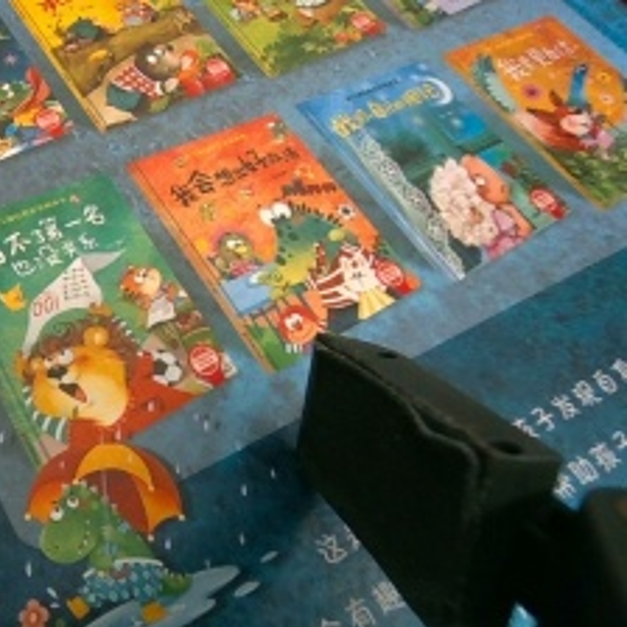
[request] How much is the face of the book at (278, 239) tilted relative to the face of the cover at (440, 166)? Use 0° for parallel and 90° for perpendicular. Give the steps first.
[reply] Normal (right, down, forward): [0.46, -0.46, -0.76]
Other normal: [0.46, -0.42, -0.78]
Result: 2°.
